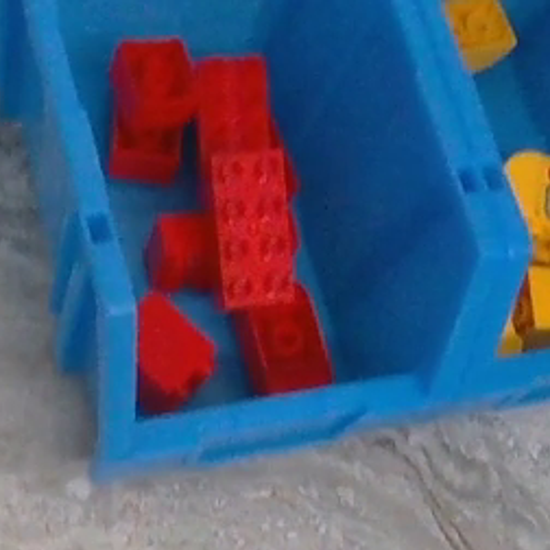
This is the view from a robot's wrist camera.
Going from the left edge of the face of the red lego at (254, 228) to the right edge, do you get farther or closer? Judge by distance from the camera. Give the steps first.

Normal (right, down, forward): x=0.18, y=-0.23, z=-0.96
Result: farther

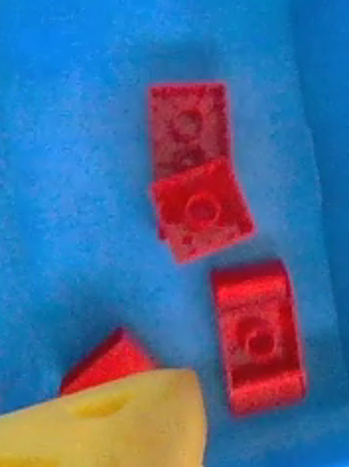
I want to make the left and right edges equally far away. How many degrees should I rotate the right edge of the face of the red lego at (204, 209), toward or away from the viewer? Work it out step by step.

Normal (right, down, forward): x=-0.13, y=0.05, z=-0.99
Result: turn it 5° away from the viewer

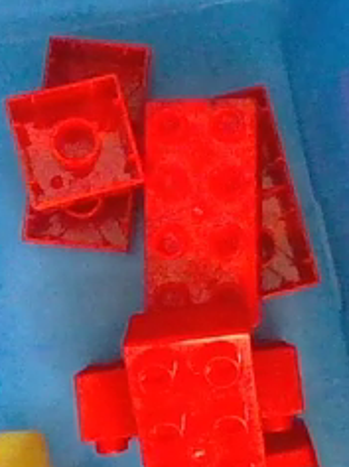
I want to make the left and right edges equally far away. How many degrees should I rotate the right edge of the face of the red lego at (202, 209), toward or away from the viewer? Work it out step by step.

Normal (right, down, forward): x=-0.10, y=-0.08, z=-0.99
Result: turn it 4° away from the viewer

